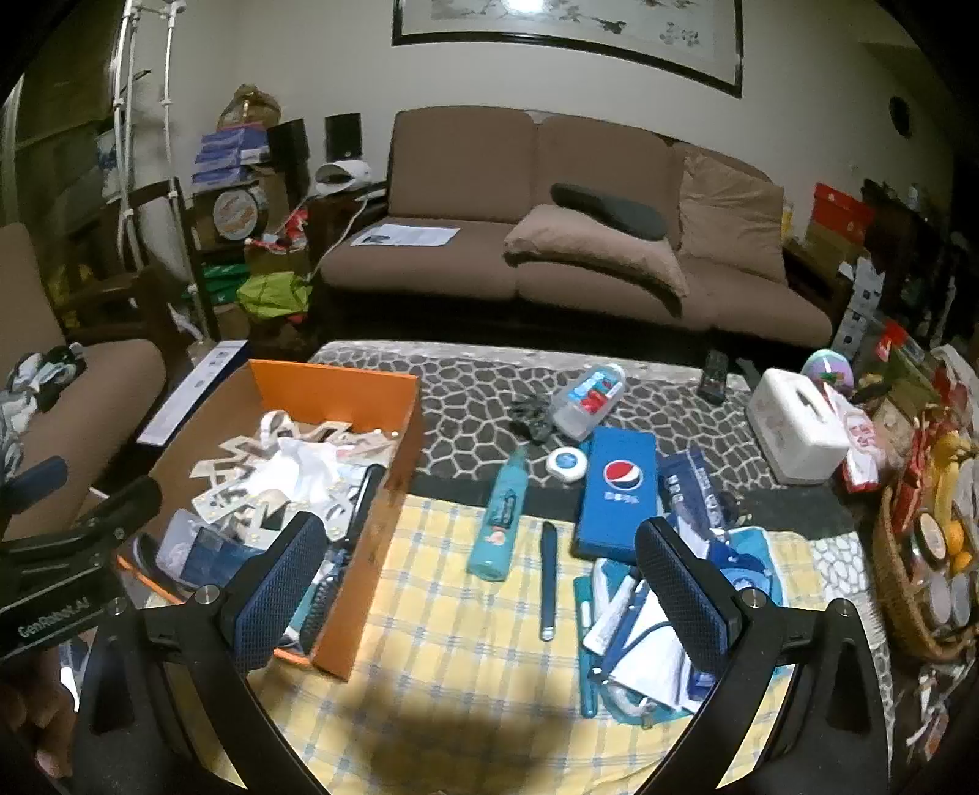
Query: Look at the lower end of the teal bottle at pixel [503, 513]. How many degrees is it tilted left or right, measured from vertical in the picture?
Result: Left by 15°
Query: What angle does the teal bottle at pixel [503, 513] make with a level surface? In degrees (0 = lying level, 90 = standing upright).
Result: 6°
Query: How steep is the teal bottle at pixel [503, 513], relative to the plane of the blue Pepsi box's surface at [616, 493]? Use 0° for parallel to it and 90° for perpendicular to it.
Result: 6°
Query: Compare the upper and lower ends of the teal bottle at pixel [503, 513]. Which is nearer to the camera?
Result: Lower
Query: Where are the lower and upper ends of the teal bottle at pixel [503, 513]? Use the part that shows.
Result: [485, 580] and [520, 447]
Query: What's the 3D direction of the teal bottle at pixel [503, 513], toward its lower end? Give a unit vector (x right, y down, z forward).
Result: (-0.22, 0.53, -0.82)
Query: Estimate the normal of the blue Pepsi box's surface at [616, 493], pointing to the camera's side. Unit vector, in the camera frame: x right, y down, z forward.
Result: (-0.02, -0.78, -0.63)
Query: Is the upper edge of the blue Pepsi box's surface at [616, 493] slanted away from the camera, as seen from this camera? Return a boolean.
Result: True
